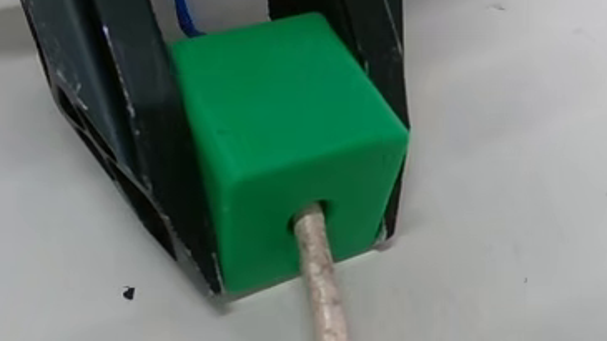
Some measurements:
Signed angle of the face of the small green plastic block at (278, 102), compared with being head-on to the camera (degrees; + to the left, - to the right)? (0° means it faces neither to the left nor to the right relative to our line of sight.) -3
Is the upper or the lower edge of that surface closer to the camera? the lower edge
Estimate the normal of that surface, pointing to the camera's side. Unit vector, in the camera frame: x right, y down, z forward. x=0.07, y=-0.68, z=-0.73
